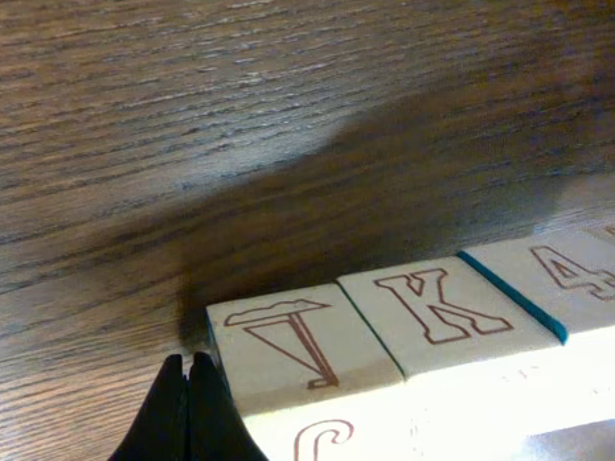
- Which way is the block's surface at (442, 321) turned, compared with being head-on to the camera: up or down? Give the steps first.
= Normal (right, down, forward): [0.06, -0.84, -0.54]
Result: up
